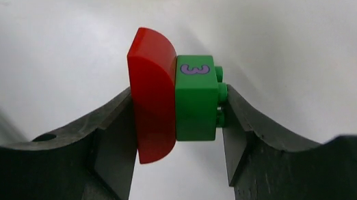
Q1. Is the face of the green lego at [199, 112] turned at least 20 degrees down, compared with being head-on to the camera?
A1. Yes

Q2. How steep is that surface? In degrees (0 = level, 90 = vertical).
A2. 14 degrees

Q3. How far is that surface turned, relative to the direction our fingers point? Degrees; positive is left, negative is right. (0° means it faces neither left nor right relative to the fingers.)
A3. -4

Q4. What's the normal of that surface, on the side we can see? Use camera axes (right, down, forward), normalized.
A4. (0.01, 0.59, -0.80)

